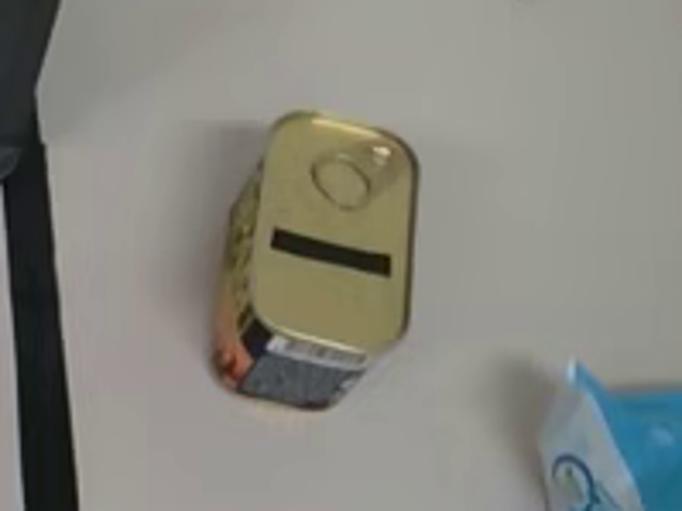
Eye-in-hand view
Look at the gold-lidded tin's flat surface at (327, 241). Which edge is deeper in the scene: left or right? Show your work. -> Normal (right, down, forward): (0.36, -0.56, -0.74)
Result: right
